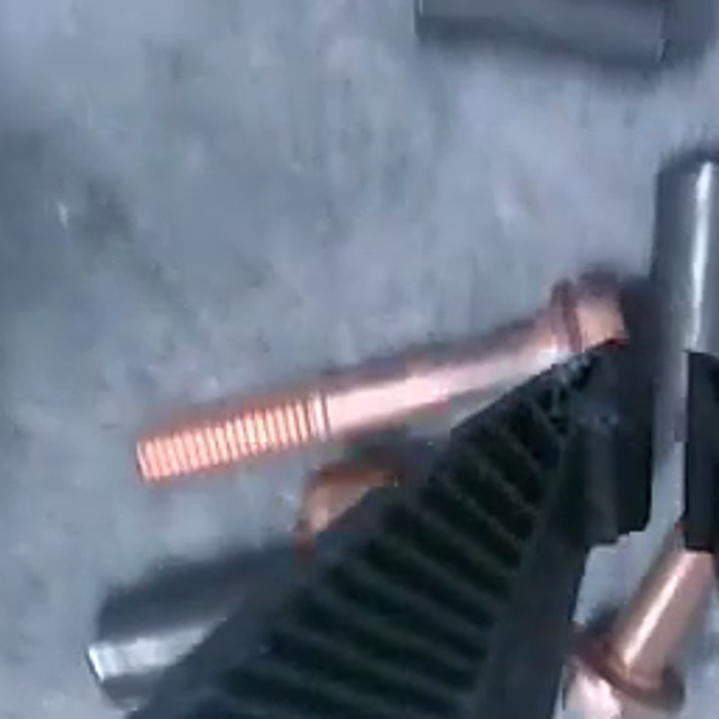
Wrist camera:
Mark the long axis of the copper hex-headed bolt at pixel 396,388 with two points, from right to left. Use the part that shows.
626,320 and 137,464

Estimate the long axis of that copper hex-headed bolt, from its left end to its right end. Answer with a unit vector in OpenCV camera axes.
[0.91, -0.26, -0.34]

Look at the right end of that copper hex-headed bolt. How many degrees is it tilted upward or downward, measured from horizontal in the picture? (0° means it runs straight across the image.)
Upward by 16°.

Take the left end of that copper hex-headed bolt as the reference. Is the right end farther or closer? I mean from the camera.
Closer.

